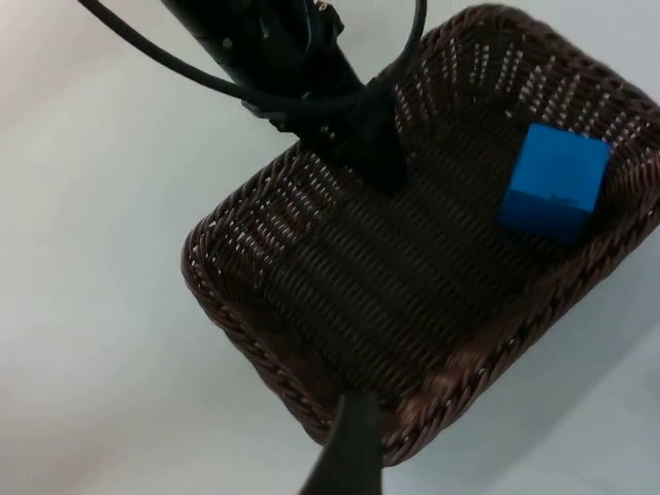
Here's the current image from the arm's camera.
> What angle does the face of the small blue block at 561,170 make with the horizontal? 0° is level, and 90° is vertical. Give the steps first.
Normal (right, down, forward): (-0.10, -0.37, -0.92)
Up: (-0.07, -0.40, -0.91)
Result: 2 degrees
